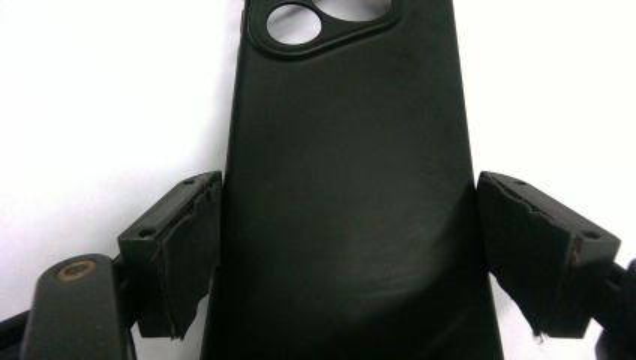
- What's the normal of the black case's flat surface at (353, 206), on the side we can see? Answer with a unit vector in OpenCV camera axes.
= (-0.01, -0.28, -0.96)
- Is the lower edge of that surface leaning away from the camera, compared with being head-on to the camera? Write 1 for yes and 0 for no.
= 0
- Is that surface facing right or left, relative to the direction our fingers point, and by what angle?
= 0 degrees
